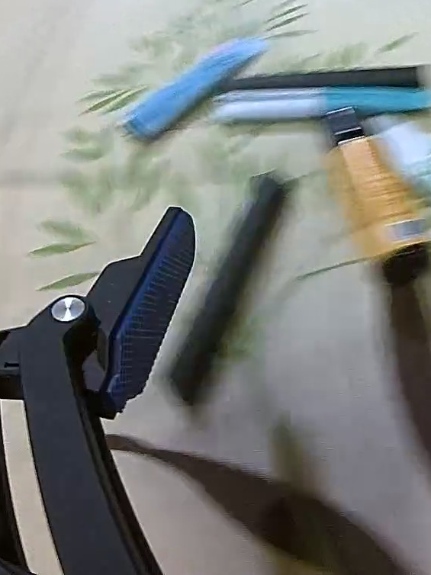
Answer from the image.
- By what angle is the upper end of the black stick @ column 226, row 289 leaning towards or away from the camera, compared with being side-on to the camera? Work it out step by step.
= Ends: upper column 278, row 177; lower column 176, row 399
Axis, lower to upper (right, down, forward): x=0.41, y=-0.87, z=0.26
Result: 17 degrees away
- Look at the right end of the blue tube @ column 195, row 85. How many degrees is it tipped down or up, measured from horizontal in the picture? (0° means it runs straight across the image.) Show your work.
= Ends: right column 262, row 35; left column 128, row 136
Result: 37 degrees up
